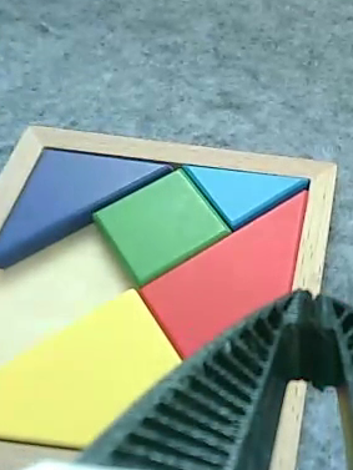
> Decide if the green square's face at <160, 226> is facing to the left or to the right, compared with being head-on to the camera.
Left
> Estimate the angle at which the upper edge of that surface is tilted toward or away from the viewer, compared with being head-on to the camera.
33° away
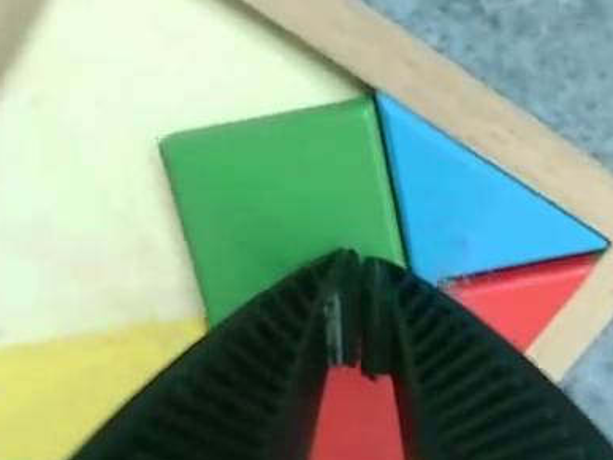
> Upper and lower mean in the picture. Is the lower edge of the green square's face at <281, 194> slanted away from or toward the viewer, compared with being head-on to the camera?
Away
